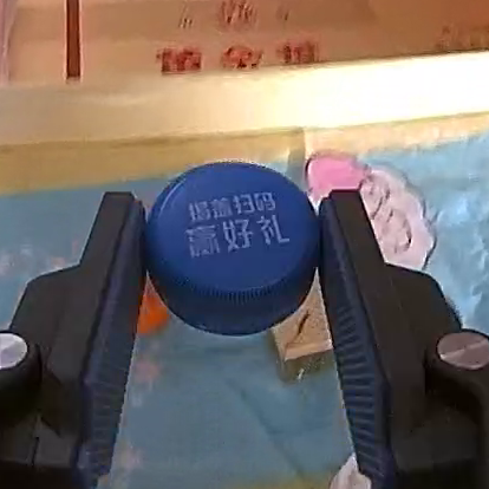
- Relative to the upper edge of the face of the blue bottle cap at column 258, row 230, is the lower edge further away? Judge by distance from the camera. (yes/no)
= No
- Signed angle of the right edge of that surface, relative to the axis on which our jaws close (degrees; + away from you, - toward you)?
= 2
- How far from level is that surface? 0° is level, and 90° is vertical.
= 5°
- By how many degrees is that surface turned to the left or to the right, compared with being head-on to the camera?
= To the right by 4°
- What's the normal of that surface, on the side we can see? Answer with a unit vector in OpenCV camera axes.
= x=0.05, y=-0.53, z=-0.85
